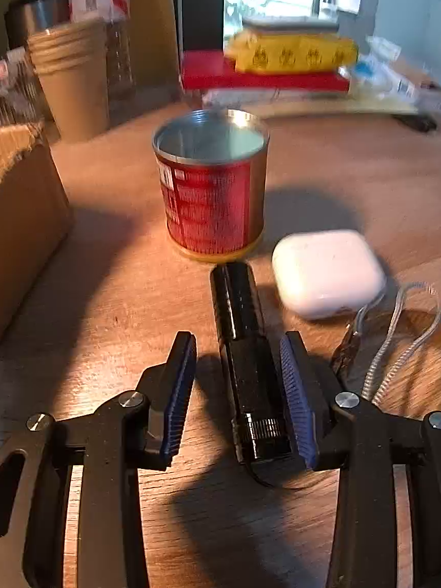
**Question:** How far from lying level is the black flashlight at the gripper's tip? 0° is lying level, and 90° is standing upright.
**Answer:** 0°.

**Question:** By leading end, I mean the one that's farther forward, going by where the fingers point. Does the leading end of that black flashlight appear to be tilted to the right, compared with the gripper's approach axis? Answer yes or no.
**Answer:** No.

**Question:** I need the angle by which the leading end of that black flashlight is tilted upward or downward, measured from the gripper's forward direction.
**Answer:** Upward by 34°.

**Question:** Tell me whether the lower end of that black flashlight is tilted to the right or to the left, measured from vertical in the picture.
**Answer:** To the right.

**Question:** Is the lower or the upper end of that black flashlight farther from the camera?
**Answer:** The upper end.

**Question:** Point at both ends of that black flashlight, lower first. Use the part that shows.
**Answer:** (265, 460) and (229, 262)

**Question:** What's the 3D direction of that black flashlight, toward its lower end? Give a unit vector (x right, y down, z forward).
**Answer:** (0.12, 0.82, -0.56)

